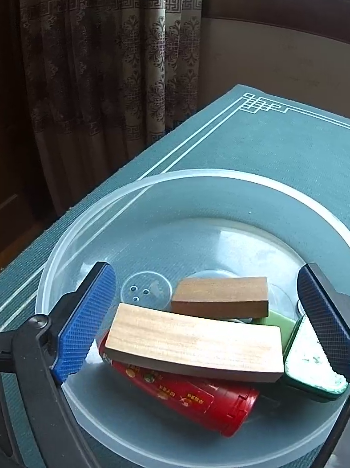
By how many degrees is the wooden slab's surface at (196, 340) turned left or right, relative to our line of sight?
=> 7 degrees right.
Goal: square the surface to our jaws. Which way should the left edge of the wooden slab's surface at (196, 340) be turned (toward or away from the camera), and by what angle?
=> Turn it 7 degrees away from the camera.
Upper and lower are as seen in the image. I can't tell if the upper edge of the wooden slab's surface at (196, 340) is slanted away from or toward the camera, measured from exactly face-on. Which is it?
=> Away.
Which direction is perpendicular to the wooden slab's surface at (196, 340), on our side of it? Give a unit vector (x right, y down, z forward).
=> [0.07, -0.75, -0.66]
